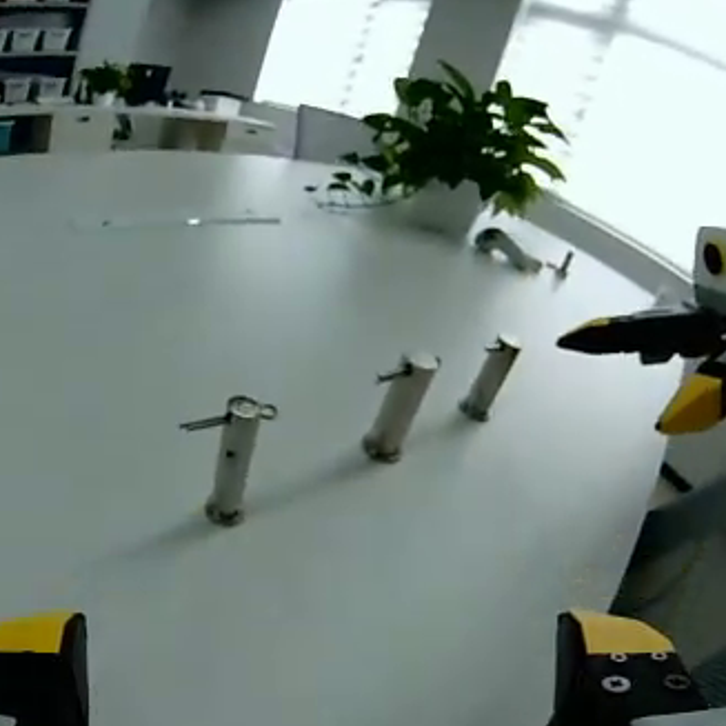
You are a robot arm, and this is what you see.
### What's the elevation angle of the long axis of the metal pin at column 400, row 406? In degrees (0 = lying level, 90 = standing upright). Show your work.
Ends: lower column 376, row 460; upper column 424, row 351
Axis, upper to lower (right, down, forward): x=-0.30, y=0.82, z=0.48
Up: x=0.31, y=-0.83, z=-0.47
Result: 89°

